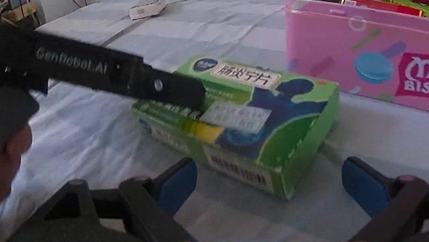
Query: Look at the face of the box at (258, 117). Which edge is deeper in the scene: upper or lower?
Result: the upper edge
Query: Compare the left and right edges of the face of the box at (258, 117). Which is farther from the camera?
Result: the left edge
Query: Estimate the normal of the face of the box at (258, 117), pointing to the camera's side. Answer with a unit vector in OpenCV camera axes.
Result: x=-0.24, y=-0.70, z=-0.67
